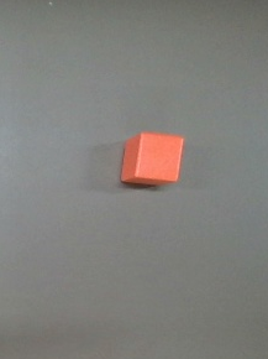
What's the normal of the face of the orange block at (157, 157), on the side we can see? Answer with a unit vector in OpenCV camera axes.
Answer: (0.36, -0.08, -0.93)
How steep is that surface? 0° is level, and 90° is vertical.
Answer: 0 degrees
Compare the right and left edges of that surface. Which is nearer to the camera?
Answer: left
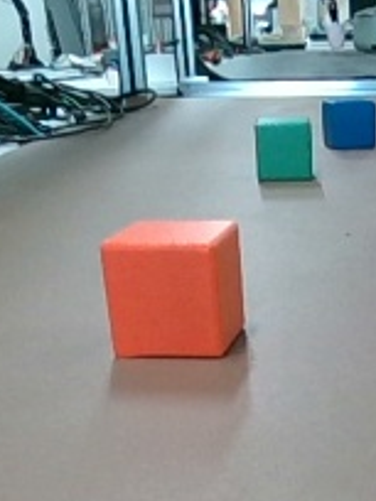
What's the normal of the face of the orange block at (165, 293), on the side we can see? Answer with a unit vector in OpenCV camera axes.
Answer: (-0.25, 0.22, -0.94)
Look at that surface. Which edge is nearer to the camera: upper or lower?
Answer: upper
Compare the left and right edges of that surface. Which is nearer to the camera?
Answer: right
